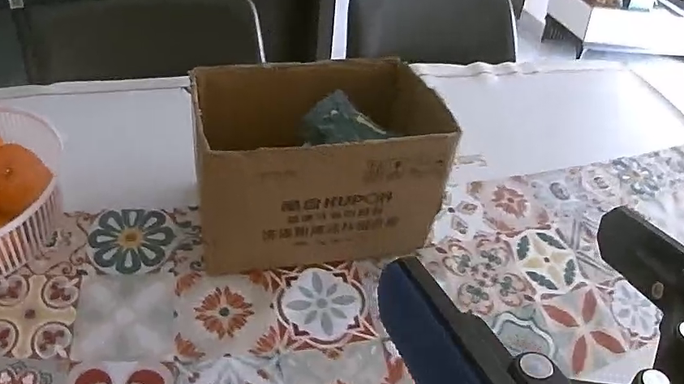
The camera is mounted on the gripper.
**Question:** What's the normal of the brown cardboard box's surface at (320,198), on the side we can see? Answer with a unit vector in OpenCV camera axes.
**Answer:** (0.27, 0.66, -0.70)

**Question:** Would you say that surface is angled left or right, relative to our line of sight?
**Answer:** right

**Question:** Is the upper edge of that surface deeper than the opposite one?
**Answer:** no

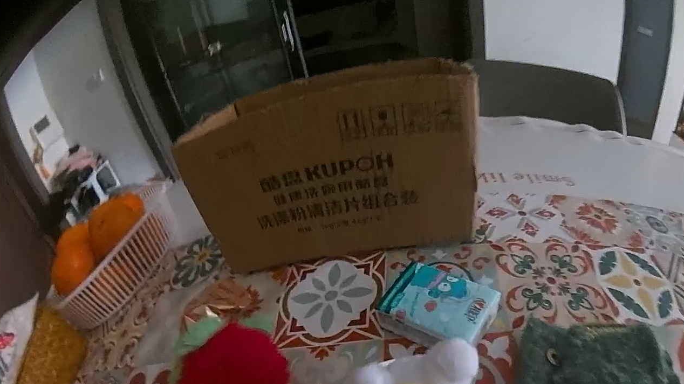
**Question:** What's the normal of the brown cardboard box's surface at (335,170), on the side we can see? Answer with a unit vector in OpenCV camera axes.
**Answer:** (-0.11, 0.49, -0.86)

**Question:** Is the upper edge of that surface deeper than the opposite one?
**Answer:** no

